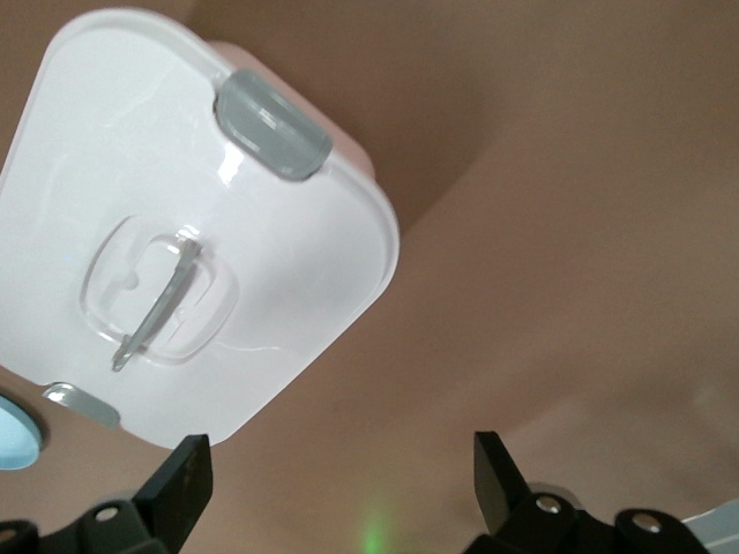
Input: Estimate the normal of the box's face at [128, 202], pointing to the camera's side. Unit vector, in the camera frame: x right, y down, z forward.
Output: x=-0.09, y=0.54, z=-0.83
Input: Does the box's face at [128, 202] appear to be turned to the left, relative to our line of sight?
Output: yes
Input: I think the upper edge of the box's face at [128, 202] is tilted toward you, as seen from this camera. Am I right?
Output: yes
